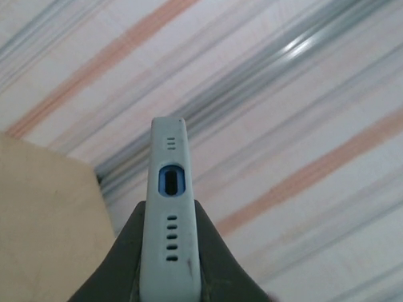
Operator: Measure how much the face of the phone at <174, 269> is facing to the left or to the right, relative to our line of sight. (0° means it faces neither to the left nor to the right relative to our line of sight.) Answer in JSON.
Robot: {"direction": "left", "degrees": 3}
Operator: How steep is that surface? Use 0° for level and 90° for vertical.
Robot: 59 degrees
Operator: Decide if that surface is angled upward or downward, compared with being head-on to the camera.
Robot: up
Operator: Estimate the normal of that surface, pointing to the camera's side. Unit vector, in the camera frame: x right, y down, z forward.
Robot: (-0.01, -0.77, -0.64)
